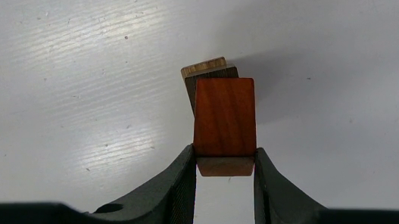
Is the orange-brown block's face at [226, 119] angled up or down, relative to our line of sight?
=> Up.
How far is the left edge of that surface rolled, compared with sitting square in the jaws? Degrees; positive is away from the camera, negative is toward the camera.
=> -5
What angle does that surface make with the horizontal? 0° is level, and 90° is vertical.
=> 34°.
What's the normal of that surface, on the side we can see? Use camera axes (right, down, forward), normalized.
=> (-0.03, -0.36, -0.93)
